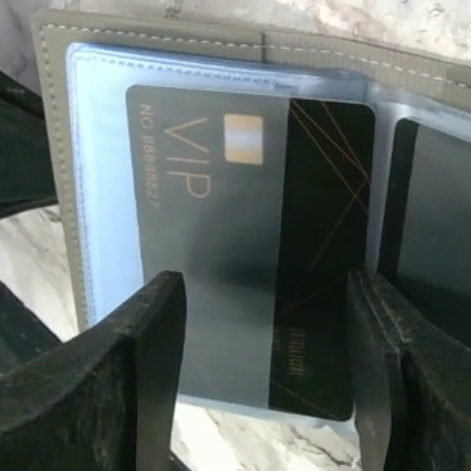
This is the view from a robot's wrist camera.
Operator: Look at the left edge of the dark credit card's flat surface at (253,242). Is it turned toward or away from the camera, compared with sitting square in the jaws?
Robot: Away from the camera.
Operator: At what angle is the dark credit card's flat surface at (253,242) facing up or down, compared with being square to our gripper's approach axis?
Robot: Up by 27°.
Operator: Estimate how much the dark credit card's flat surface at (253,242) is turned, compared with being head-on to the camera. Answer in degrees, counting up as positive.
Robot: -27
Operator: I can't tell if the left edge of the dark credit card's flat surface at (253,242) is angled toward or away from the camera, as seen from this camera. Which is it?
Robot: Away from the camera.
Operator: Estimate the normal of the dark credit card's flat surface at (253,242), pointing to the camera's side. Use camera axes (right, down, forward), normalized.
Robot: x=-0.36, y=0.42, z=-0.83
